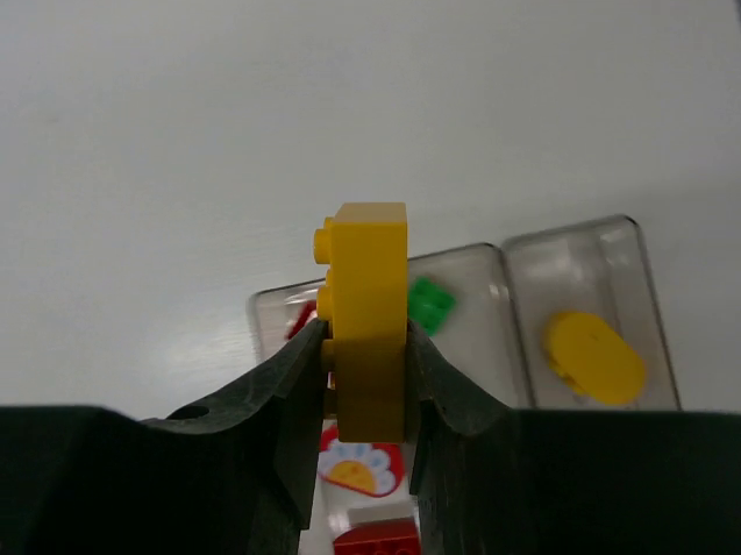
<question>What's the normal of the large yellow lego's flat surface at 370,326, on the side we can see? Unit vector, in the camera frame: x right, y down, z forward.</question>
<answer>[-0.04, 0.29, -0.96]</answer>
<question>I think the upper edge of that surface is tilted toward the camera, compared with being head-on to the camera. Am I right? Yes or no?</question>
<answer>yes</answer>
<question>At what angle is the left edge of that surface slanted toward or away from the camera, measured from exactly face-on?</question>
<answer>away by 2°</answer>
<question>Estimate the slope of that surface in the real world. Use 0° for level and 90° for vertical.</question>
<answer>20°</answer>
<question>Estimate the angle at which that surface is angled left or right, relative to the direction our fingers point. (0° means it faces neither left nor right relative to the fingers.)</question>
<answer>0°</answer>
